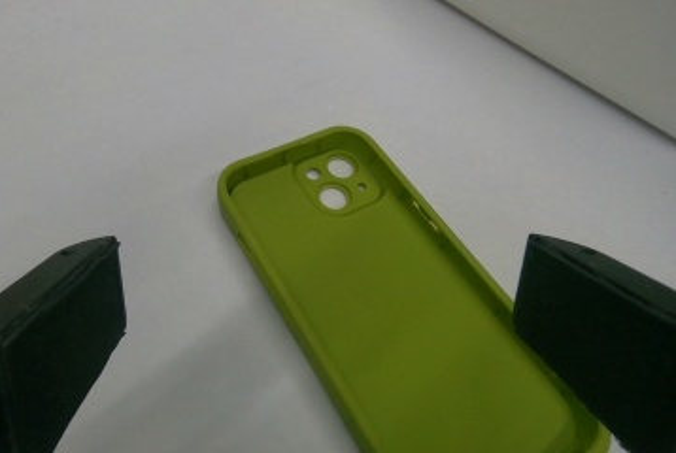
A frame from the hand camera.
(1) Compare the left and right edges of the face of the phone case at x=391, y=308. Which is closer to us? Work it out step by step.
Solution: Normal (right, down, forward): x=0.23, y=-0.52, z=-0.82
Result: left
